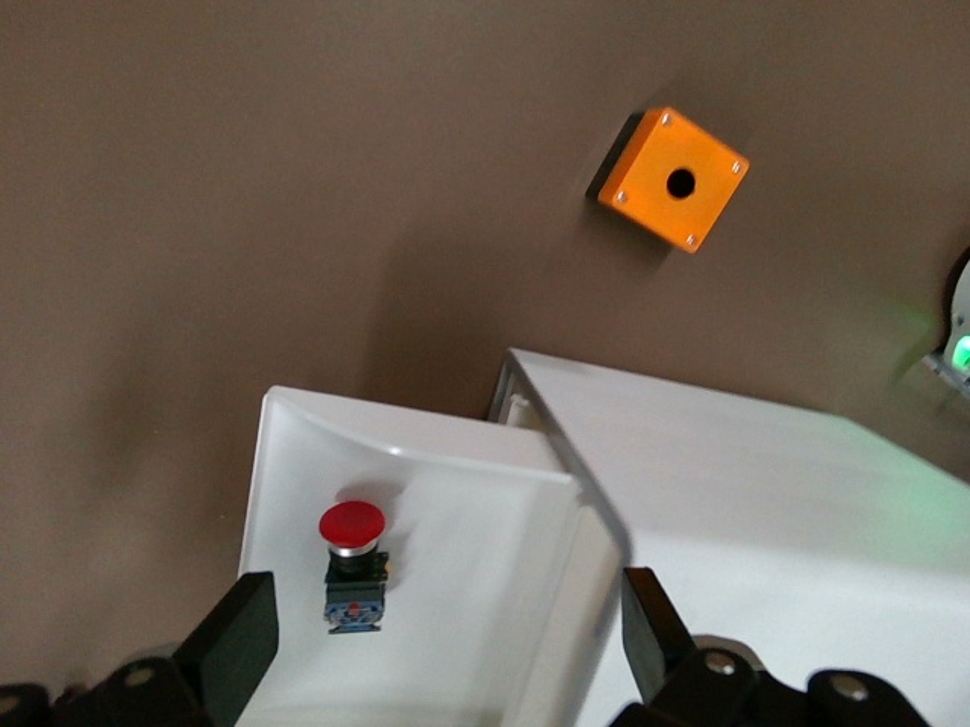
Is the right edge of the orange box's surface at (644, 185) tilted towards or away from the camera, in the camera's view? away
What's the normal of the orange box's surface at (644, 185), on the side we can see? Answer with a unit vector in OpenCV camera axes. [0.15, 0.36, -0.92]
